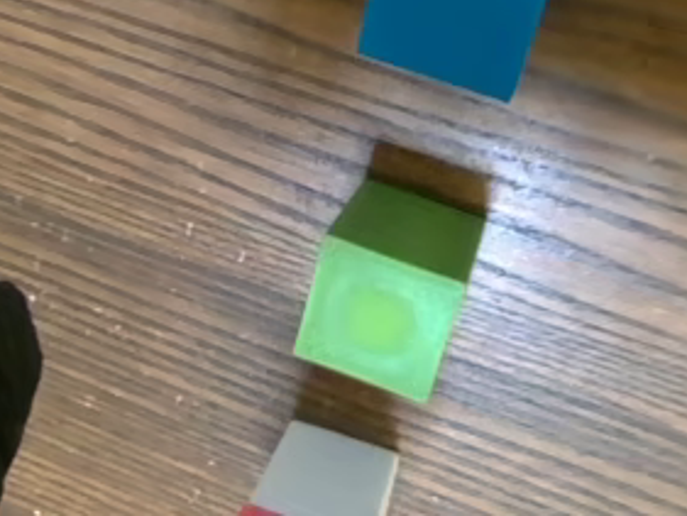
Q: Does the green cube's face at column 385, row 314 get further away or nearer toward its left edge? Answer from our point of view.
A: Further away
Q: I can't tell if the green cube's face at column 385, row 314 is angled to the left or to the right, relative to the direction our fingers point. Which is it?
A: To the left
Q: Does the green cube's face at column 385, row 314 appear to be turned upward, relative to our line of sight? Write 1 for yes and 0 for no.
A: 0
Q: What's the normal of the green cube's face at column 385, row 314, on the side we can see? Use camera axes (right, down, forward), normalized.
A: [-0.29, 0.34, -0.89]
